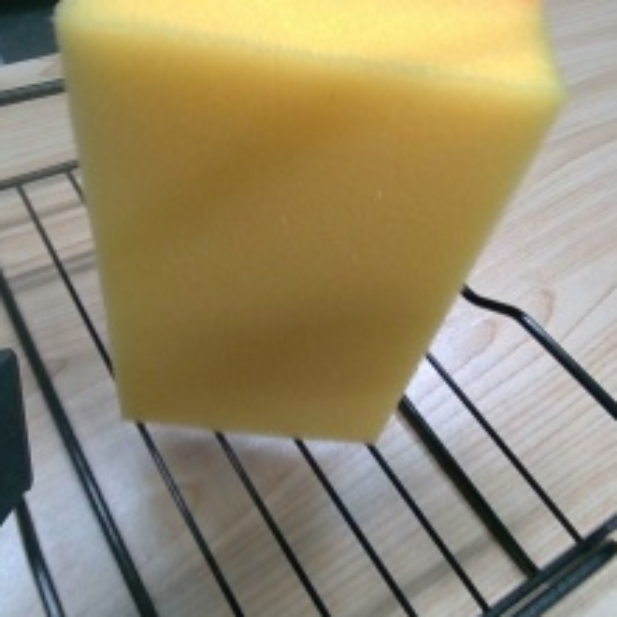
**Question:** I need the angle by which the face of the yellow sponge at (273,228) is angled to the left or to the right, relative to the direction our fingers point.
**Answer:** 2° left

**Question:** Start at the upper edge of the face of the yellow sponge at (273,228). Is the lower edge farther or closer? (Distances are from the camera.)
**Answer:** farther

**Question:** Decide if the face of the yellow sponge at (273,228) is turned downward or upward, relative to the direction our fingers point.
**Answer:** down

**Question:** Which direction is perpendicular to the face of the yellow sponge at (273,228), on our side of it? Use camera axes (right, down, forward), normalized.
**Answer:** (0.01, 0.77, -0.63)

